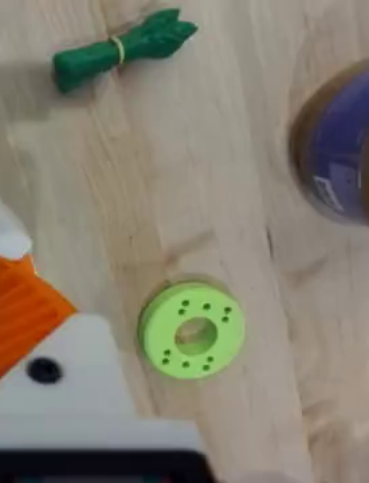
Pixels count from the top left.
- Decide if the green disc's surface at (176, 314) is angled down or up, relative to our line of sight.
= Down
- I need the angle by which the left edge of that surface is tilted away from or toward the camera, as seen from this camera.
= Toward the camera by 25°
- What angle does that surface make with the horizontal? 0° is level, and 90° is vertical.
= 1°
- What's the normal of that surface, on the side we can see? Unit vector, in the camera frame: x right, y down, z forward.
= x=0.41, y=0.29, z=-0.86
